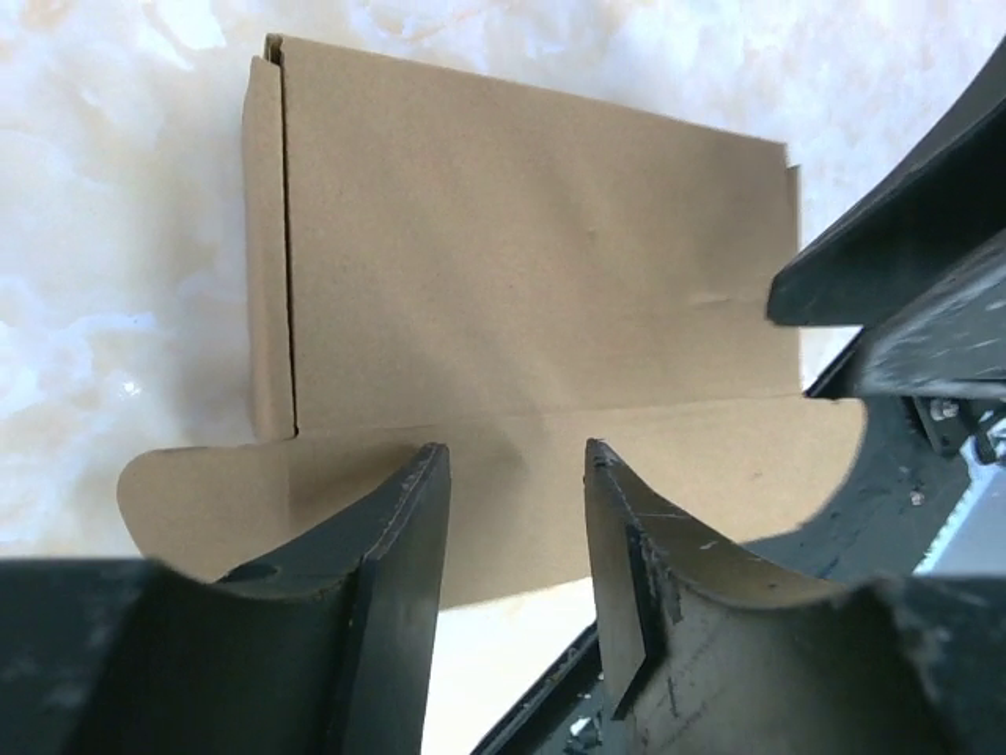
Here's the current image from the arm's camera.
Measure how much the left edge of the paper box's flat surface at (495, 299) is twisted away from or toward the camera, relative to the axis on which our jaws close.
Toward by 30 deg
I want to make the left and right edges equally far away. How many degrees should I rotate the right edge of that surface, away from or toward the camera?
Turn it toward the camera by 27 deg
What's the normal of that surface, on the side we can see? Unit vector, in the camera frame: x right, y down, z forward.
[0.46, -0.03, -0.89]
